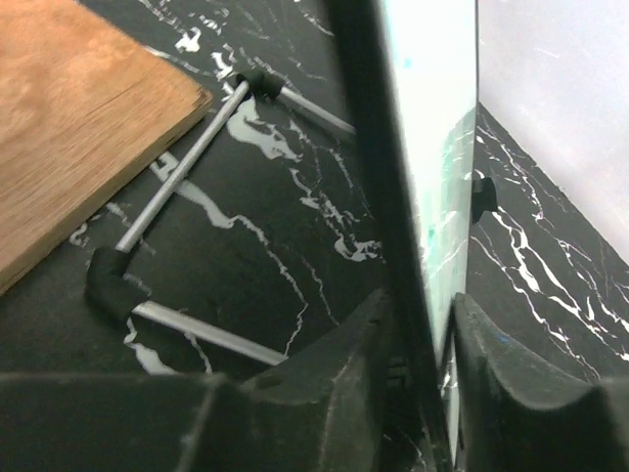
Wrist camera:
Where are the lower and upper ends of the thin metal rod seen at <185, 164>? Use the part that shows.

<120, 251> and <247, 83>

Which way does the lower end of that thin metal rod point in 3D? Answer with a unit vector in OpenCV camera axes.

x=-0.26, y=0.72, z=-0.65

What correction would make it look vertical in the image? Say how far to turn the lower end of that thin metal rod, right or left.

turn it 37 degrees right

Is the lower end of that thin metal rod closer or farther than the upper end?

closer

